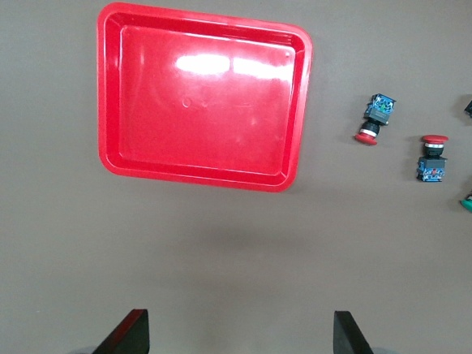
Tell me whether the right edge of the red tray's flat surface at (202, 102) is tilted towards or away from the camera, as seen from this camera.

towards

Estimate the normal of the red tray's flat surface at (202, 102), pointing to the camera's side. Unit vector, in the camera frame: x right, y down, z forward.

[-0.07, 0.19, -0.98]

